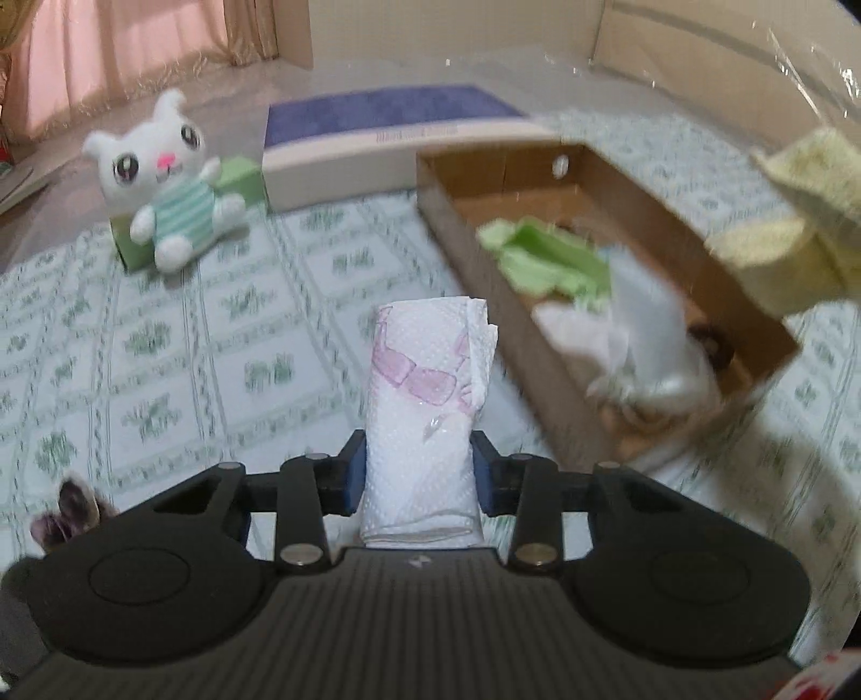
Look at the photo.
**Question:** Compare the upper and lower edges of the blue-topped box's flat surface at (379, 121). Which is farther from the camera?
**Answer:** Upper.

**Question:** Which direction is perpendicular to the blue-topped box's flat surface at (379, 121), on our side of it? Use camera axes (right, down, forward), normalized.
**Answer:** (0.02, -0.62, -0.78)

